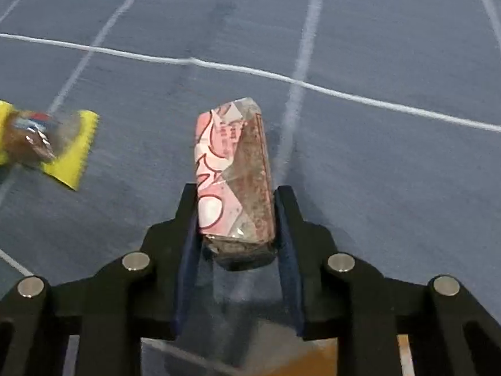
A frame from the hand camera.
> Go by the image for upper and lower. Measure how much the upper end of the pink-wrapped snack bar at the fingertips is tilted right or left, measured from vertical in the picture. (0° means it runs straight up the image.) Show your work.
Ends: upper [225, 100]; lower [242, 267]
Result: 6° left
